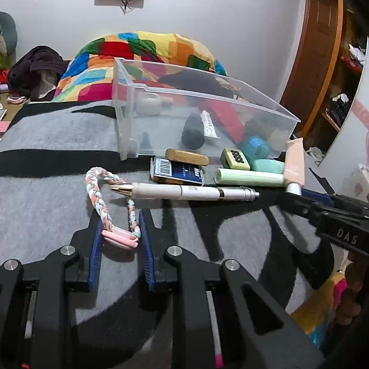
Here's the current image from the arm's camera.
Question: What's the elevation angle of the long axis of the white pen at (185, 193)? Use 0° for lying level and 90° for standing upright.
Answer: 2°.

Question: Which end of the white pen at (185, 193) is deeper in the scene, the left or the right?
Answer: The right end.

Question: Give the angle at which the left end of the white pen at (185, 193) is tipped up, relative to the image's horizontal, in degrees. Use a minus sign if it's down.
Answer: 2

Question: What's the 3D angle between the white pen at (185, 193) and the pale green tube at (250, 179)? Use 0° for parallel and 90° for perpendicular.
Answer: 4°.

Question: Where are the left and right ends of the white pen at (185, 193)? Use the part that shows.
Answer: (110, 189) and (259, 194)

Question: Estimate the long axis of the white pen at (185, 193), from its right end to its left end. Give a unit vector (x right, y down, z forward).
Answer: [-0.91, -0.05, -0.40]

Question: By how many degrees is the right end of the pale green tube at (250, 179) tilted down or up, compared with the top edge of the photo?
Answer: 4° down.

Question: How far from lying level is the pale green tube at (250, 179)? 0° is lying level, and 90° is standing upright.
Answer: 1°.

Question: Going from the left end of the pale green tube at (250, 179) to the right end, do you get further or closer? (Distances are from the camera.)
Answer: Further.

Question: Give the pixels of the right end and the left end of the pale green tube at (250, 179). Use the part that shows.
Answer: (285, 181) and (214, 176)

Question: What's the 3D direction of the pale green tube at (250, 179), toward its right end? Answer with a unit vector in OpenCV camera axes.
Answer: [0.94, 0.07, 0.33]

